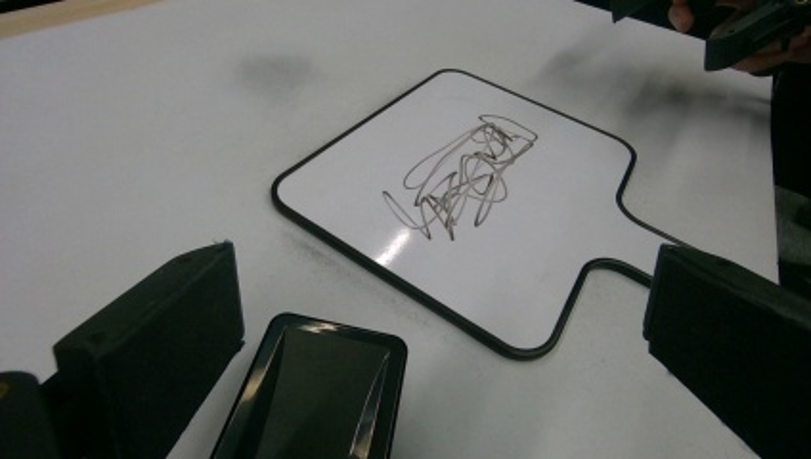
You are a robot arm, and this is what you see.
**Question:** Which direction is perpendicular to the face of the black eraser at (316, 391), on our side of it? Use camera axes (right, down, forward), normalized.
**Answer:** [0.14, -0.66, -0.74]

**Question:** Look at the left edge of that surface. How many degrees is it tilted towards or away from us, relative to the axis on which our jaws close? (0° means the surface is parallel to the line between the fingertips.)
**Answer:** 8 degrees towards

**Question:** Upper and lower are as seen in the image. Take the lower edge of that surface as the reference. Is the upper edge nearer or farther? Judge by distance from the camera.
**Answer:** farther

